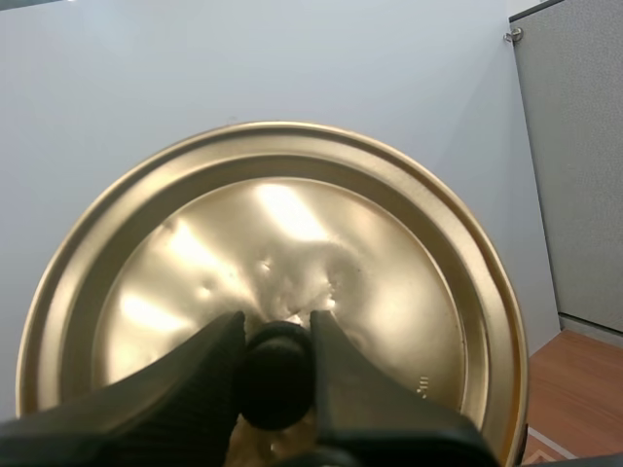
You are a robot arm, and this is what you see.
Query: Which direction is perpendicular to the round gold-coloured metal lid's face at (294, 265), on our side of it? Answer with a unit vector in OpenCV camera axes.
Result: [0.01, -0.09, -1.00]
